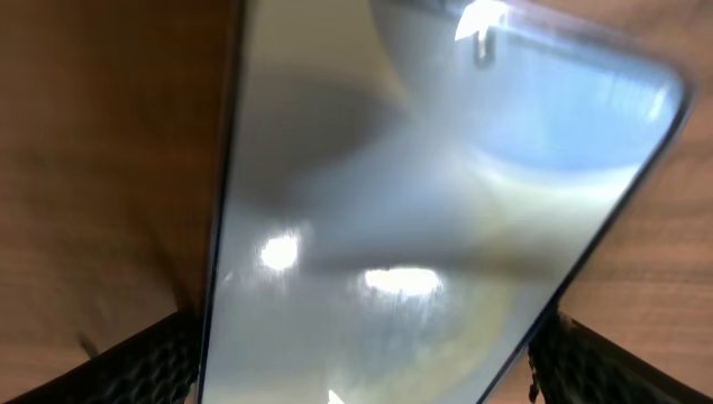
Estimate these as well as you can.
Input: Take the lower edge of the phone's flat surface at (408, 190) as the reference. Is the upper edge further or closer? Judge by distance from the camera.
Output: closer
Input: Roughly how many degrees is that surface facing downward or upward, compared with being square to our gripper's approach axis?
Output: 1° down
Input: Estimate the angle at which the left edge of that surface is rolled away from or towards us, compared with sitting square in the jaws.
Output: 0°
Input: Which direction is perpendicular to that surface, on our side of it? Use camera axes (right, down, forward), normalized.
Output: [0.00, 0.45, -0.89]
